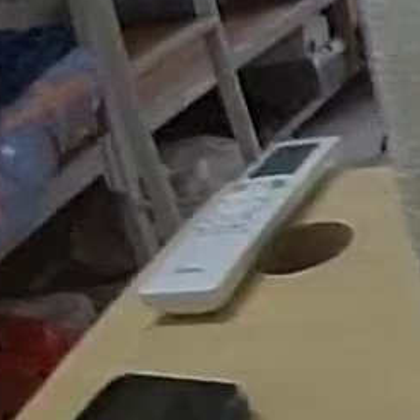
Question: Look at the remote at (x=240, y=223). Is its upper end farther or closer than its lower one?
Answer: Farther

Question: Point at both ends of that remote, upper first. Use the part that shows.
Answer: (x=332, y=130) and (x=152, y=319)

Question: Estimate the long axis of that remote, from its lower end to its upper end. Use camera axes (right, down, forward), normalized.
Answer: x=0.48, y=-0.42, z=0.77

